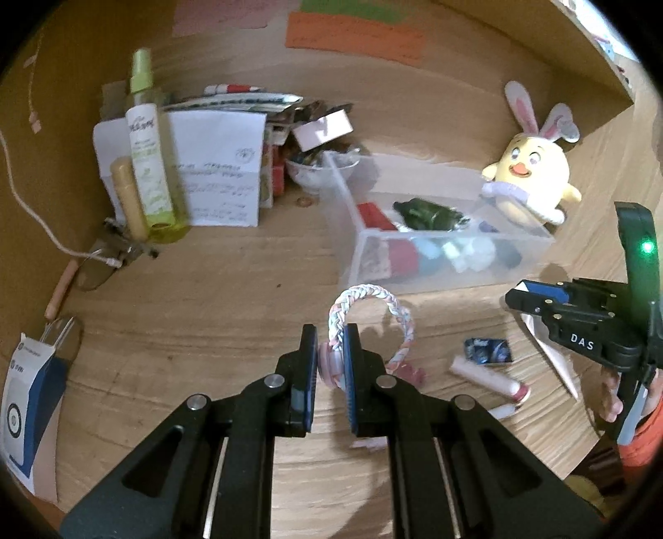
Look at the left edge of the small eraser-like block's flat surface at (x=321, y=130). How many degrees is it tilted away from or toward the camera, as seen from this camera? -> 9 degrees toward the camera
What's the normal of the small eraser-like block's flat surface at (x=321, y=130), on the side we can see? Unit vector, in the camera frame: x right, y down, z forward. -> (0.19, 0.46, -0.87)
